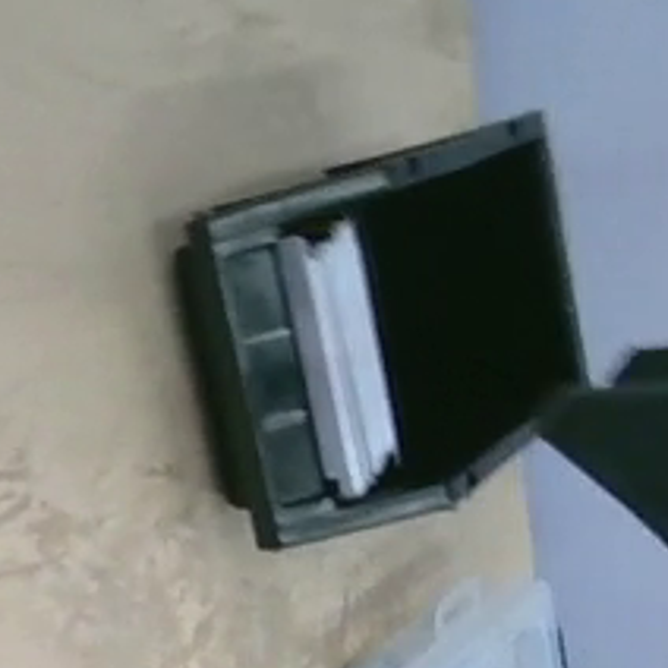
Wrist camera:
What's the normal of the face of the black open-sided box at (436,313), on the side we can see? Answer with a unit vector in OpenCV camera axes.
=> (0.78, -0.11, -0.62)
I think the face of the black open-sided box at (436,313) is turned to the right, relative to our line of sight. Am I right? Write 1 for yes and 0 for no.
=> 1
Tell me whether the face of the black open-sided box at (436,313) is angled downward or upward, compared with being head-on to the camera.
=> Up.
